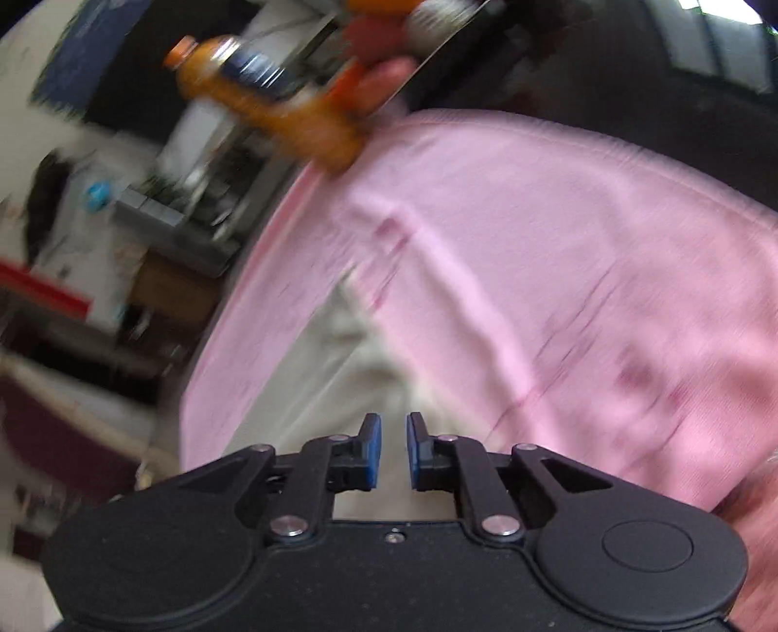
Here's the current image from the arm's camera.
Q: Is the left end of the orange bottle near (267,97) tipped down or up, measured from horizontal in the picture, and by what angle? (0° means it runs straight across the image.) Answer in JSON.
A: {"direction": "up", "degrees": 33}
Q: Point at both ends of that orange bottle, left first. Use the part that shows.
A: (175,44) and (355,159)
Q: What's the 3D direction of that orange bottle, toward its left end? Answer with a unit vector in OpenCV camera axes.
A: x=-0.71, y=-0.39, z=-0.59
